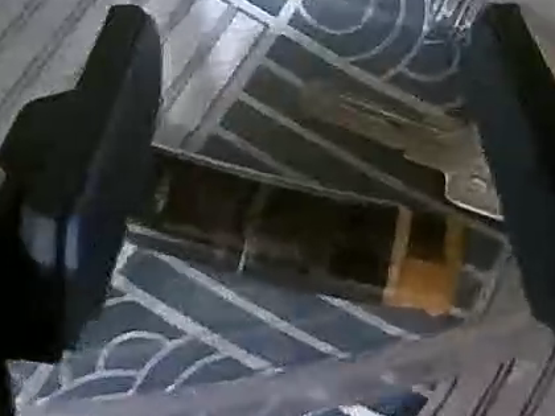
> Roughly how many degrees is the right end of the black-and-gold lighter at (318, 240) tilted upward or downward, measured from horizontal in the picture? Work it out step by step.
Ends: right (496, 280); left (143, 186)
Result: 15 degrees down.
